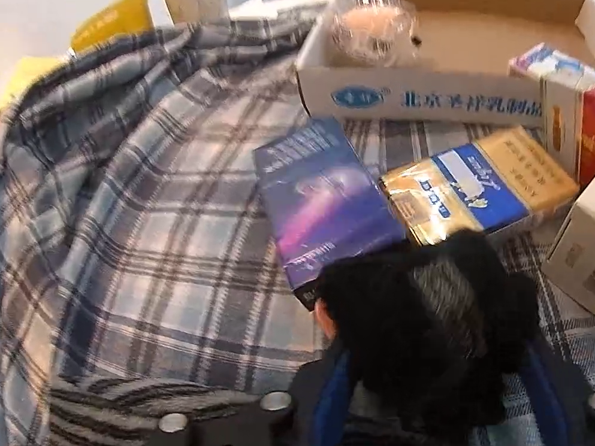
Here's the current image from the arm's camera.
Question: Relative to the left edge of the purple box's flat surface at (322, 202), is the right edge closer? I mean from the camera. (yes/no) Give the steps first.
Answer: Normal (right, down, forward): x=-0.37, y=-0.59, z=-0.71
Result: yes

